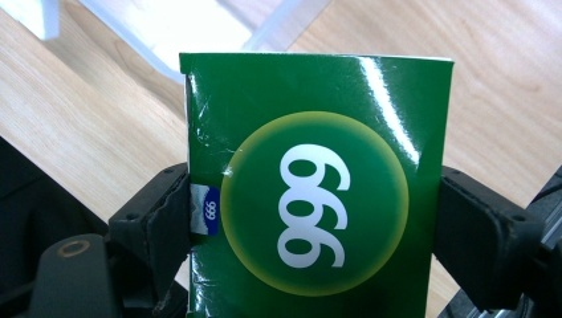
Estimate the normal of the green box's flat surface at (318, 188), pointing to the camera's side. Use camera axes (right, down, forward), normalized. x=-0.04, y=0.14, z=-0.99
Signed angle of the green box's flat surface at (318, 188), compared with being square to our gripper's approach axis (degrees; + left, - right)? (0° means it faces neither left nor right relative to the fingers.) 3
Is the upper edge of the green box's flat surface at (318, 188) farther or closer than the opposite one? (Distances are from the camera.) Closer.
